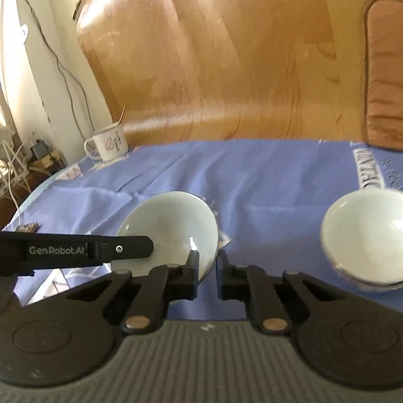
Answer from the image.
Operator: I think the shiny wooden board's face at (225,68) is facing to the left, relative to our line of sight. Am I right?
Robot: yes
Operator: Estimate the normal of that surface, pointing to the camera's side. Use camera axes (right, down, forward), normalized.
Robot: x=-0.45, y=0.58, z=-0.68
